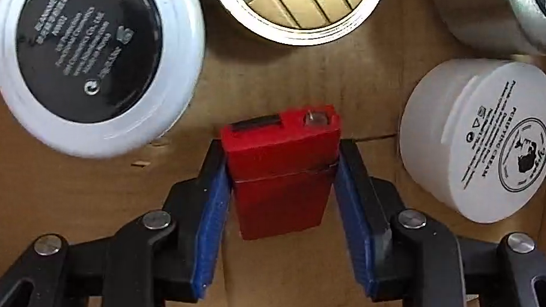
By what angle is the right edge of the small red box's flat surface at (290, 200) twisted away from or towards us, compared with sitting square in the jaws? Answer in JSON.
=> {"direction": "away", "degrees": 12}
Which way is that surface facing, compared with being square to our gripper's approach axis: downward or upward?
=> down
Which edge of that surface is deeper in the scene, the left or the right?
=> right
